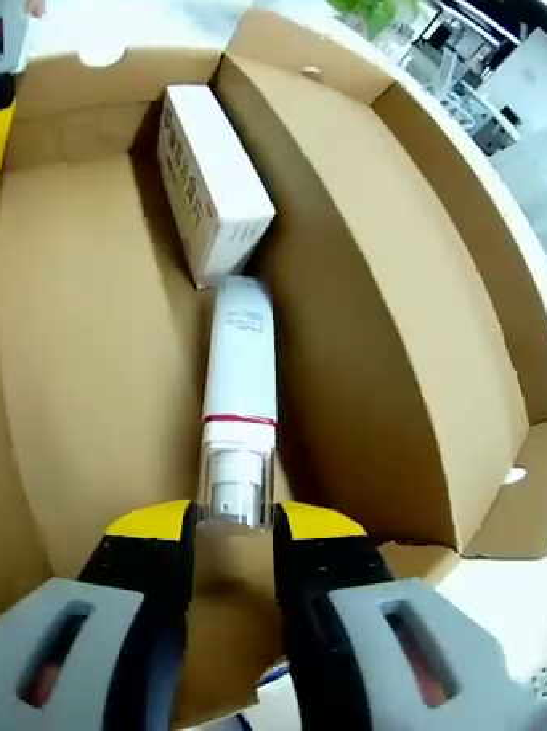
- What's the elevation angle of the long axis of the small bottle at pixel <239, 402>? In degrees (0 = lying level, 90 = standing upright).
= 13°
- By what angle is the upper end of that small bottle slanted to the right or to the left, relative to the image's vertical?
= To the right by 1°
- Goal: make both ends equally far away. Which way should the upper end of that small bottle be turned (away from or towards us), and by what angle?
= Turn it towards us by 28°
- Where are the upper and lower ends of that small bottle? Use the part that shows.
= <241, 277> and <236, 527>
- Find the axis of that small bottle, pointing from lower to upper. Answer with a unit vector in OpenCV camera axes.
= [-0.04, -0.86, 0.51]
